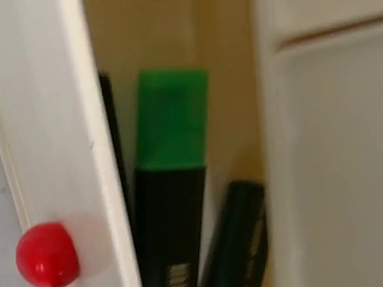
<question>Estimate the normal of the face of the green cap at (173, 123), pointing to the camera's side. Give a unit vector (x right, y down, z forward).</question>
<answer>x=0.32, y=0.08, z=-0.94</answer>
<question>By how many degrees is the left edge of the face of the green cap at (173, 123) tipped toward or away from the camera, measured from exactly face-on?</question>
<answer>17 deg toward</answer>
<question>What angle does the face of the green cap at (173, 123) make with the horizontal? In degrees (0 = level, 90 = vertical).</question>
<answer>18 deg</answer>
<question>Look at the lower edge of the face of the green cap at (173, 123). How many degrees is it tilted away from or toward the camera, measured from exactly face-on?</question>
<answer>3 deg away</answer>
